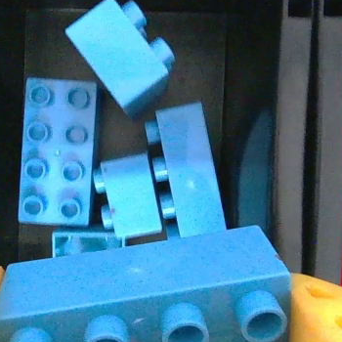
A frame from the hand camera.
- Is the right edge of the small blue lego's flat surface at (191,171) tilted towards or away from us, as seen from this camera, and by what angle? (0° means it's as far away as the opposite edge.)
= 5 deg away
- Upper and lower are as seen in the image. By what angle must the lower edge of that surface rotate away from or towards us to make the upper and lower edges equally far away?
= Turn it 3 deg towards us
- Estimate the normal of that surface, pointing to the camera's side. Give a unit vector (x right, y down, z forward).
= [0.03, 0.04, -1.00]
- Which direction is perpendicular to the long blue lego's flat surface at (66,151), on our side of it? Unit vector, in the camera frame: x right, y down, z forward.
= [0.08, 0.05, -1.00]
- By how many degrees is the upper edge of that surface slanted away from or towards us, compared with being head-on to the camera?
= 0 deg
